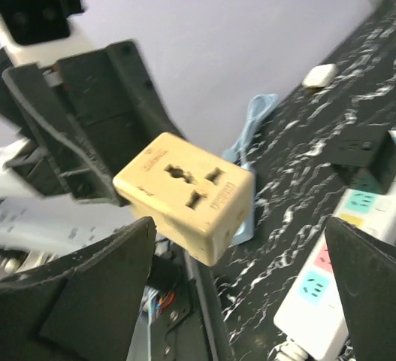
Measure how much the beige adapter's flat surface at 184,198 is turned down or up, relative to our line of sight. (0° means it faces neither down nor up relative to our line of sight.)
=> up by 33 degrees
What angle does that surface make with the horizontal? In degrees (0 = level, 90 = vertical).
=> 42 degrees
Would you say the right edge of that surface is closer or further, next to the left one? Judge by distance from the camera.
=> closer
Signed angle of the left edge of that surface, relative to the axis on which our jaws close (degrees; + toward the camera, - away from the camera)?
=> 1
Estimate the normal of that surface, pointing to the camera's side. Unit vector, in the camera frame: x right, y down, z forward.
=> [-0.11, -0.59, -0.80]
